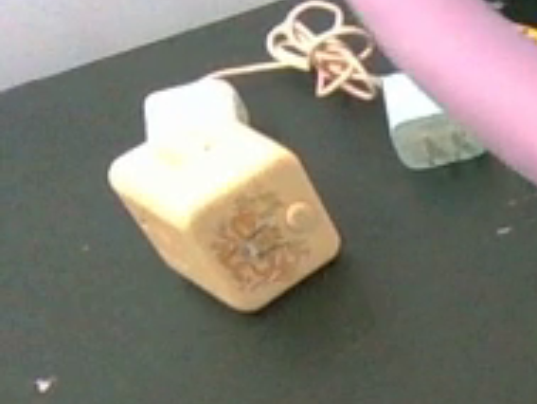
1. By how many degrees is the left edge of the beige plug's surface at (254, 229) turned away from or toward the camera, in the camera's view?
30° toward
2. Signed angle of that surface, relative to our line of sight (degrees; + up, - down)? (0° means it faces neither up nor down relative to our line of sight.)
-22
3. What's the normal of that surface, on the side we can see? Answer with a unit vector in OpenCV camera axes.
(0.48, 0.31, -0.82)
